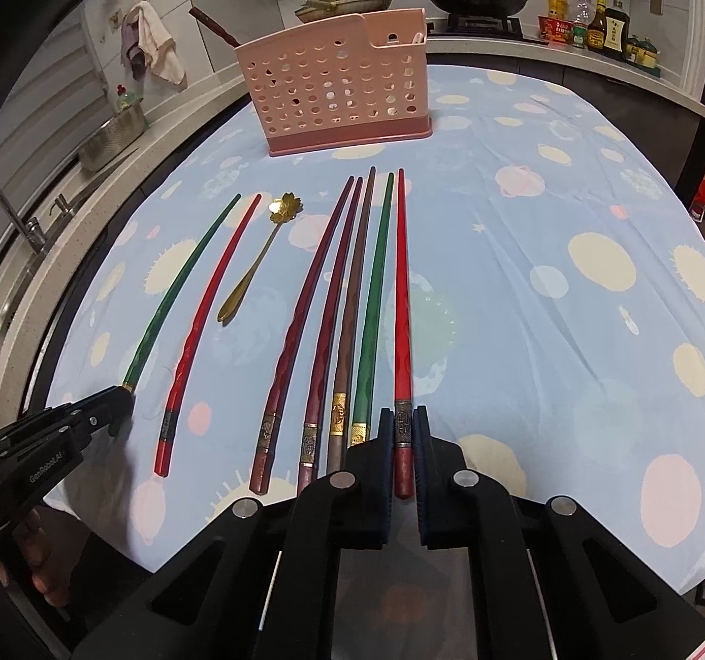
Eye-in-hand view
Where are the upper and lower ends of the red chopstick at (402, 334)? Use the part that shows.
(401, 168) and (404, 500)
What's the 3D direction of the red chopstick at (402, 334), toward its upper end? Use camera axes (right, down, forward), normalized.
[0.08, -0.83, 0.55]
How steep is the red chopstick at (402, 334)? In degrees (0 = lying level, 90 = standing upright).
3°
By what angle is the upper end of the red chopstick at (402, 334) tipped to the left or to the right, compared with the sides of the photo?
1° left
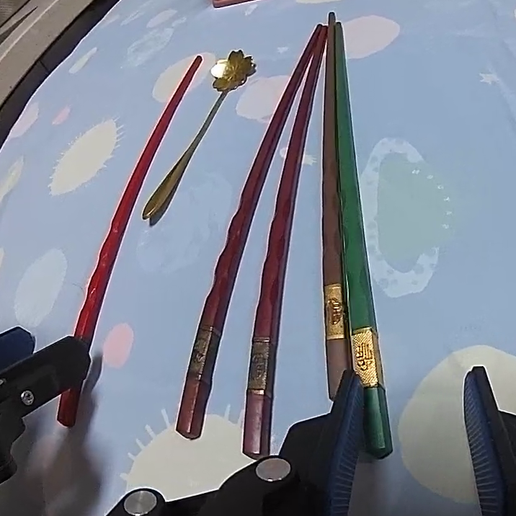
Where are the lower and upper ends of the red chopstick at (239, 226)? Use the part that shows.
(187, 437) and (320, 24)
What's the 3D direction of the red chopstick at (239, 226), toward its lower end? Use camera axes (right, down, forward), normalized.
[-0.24, 0.86, -0.45]
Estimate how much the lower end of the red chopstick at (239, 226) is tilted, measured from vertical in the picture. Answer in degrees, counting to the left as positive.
18
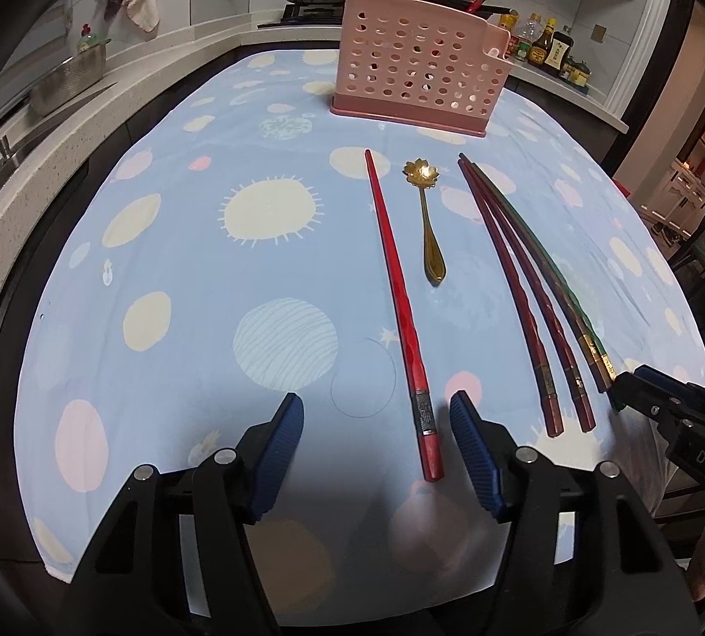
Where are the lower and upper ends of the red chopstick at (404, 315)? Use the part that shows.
(435, 481) and (366, 149)
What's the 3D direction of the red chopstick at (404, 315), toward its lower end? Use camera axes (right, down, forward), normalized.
[0.10, 0.87, -0.49]
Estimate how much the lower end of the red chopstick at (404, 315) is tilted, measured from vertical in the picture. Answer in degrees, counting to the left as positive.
-12
